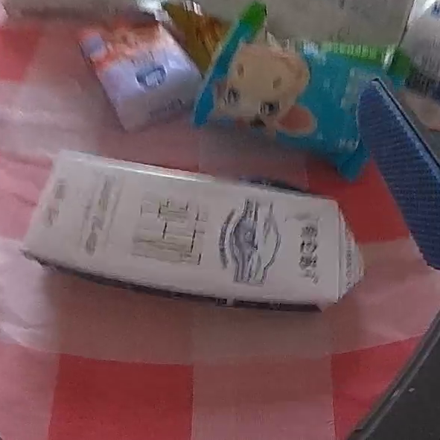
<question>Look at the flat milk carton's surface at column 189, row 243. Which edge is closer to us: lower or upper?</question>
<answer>lower</answer>
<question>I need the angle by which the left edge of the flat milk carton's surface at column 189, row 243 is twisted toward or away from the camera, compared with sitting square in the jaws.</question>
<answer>toward by 1 degree</answer>
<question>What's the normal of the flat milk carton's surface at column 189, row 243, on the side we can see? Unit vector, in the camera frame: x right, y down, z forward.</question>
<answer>(0.11, -0.27, -0.96)</answer>
